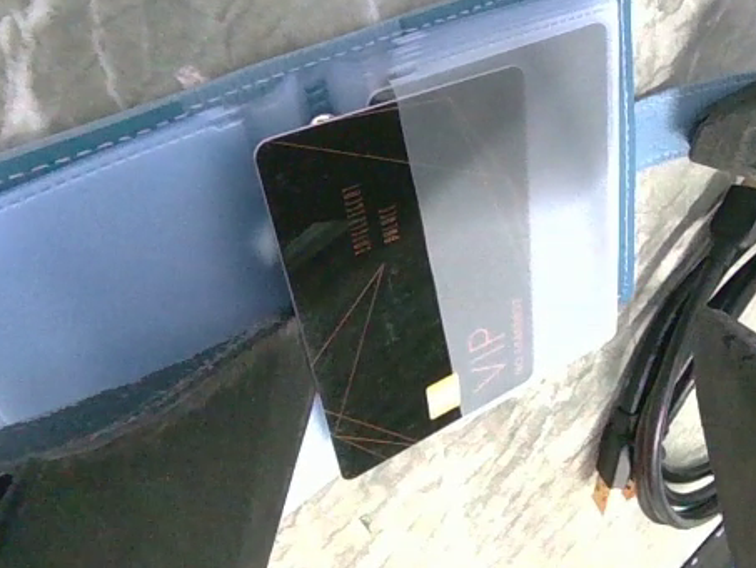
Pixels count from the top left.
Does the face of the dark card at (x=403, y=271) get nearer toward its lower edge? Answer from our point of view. No.
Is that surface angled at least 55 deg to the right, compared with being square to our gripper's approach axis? No.
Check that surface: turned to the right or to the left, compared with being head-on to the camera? Right.
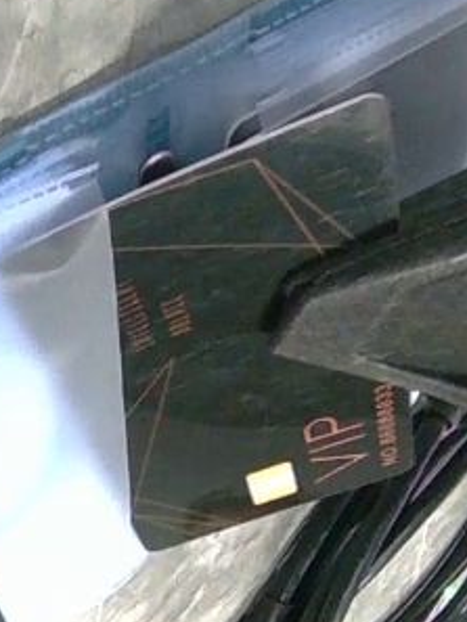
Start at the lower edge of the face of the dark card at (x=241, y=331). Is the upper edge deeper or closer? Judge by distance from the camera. Closer.
